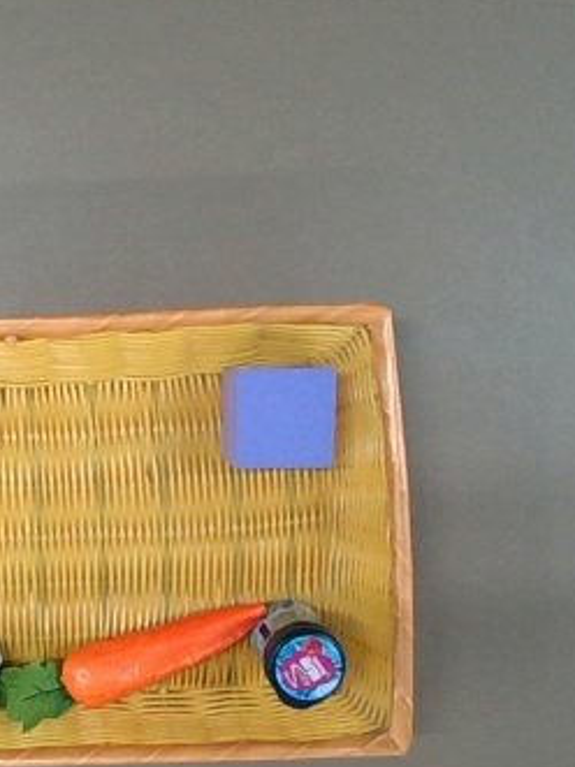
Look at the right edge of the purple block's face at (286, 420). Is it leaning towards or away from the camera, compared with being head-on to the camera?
Away from the camera.
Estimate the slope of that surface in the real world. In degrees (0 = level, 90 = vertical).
1 deg.
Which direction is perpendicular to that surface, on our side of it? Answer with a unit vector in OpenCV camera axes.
(0.17, -0.02, -0.99)
